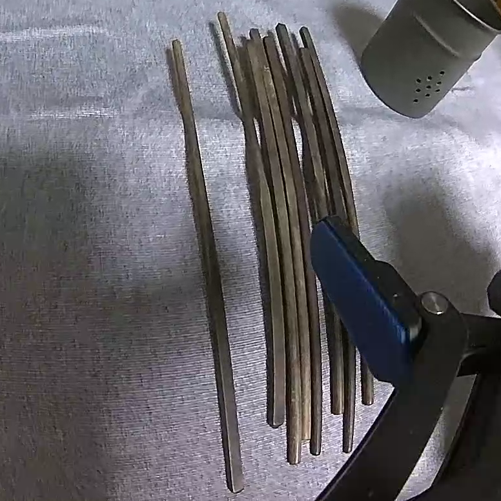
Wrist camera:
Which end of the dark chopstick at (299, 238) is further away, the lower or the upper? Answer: the upper end
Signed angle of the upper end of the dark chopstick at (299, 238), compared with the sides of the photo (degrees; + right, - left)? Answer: -5
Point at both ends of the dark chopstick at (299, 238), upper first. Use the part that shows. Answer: (266, 34) and (302, 440)
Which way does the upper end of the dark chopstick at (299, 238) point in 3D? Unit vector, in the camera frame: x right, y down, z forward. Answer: (-0.06, -0.97, 0.24)
